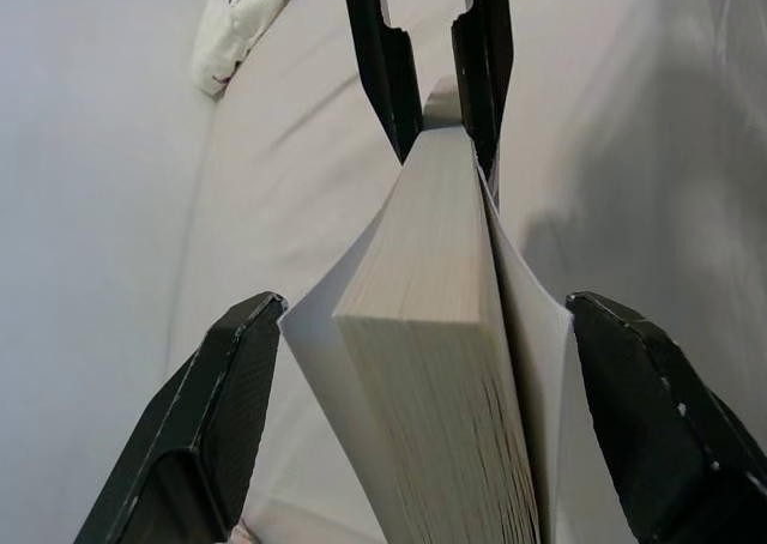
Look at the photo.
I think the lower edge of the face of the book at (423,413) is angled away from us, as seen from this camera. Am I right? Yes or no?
yes
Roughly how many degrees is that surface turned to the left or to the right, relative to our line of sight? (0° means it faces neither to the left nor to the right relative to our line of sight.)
12° left
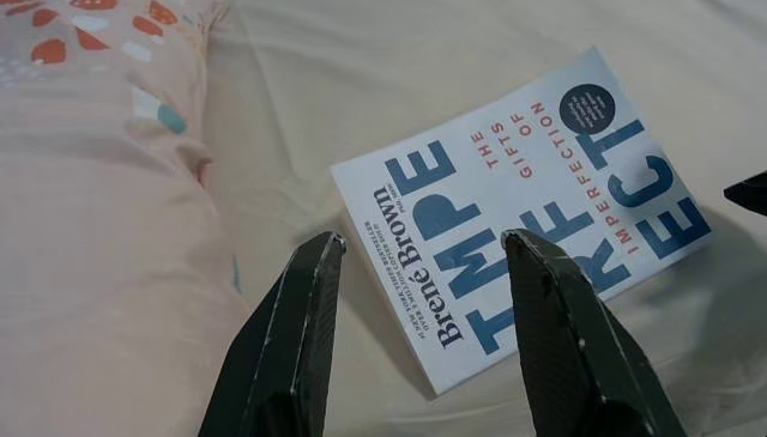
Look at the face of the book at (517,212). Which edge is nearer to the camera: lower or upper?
lower
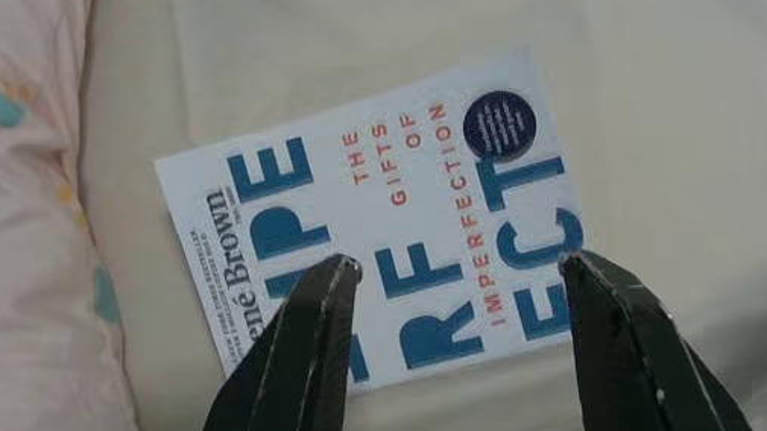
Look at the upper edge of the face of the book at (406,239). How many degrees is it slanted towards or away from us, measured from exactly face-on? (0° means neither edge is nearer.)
3° towards
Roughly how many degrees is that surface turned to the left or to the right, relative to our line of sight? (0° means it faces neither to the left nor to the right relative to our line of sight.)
7° left
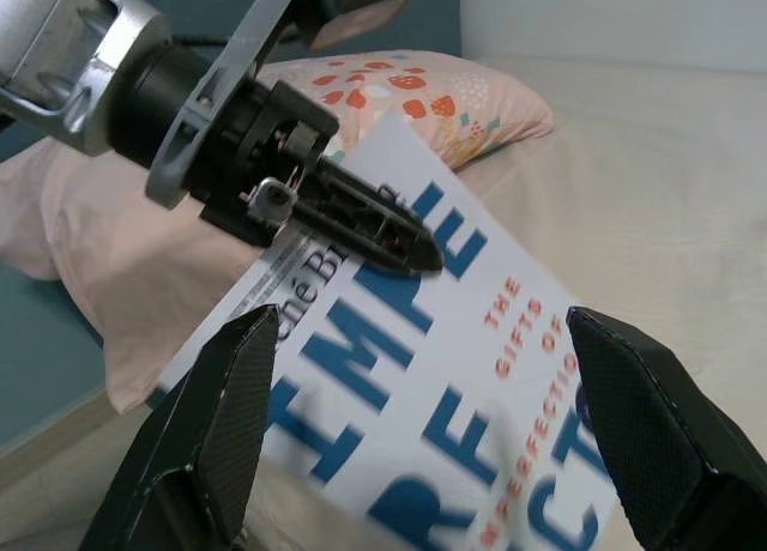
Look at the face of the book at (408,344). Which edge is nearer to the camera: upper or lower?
lower
